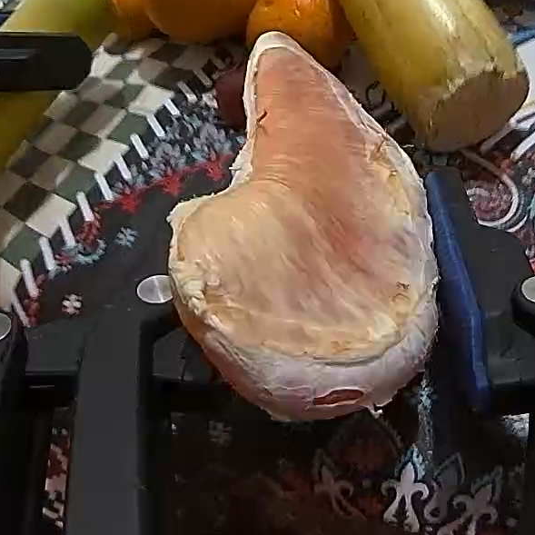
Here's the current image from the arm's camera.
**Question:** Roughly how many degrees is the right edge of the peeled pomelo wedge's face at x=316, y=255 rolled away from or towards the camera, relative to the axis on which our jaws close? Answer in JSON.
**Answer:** {"direction": "away", "degrees": 17}

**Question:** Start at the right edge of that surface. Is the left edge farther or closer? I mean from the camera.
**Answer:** Closer

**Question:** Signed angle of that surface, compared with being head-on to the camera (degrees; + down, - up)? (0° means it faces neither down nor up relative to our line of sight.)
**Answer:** -42

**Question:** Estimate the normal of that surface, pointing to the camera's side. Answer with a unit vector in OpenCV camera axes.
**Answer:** [0.22, -0.62, -0.75]

